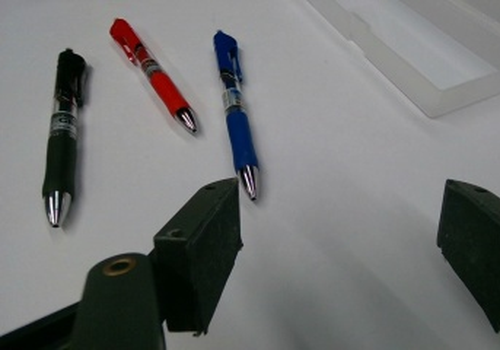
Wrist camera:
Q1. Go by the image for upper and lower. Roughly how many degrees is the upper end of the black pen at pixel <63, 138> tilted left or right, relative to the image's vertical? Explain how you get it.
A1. Ends: upper <73, 49>; lower <54, 226>
Result: 6° right

